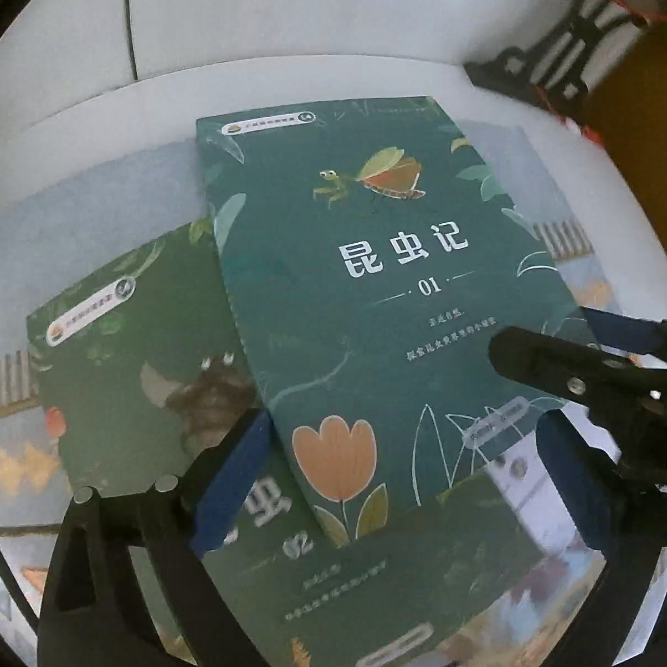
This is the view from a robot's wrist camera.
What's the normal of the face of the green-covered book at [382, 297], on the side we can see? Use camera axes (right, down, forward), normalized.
(0.10, -0.31, -0.95)
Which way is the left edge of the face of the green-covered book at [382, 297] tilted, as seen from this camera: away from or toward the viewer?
Toward the viewer.
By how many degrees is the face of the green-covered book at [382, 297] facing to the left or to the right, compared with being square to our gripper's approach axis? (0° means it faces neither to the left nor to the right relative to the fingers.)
19 degrees to the right.
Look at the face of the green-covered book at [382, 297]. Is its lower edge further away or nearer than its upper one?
Nearer.
